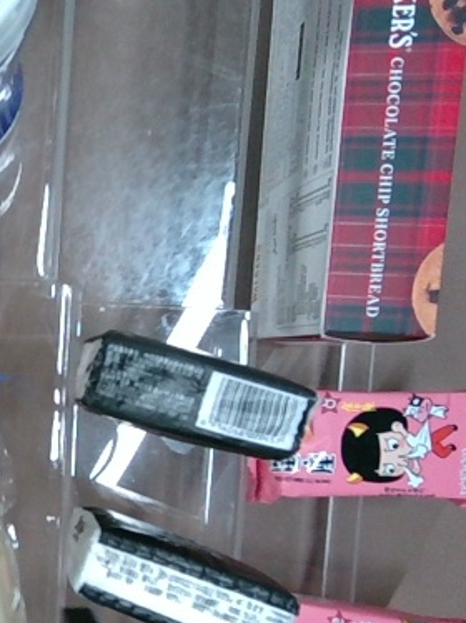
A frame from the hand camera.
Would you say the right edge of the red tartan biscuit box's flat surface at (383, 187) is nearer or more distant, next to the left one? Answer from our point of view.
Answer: more distant
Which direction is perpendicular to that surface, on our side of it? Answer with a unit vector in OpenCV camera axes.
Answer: x=0.29, y=-0.05, z=-0.95
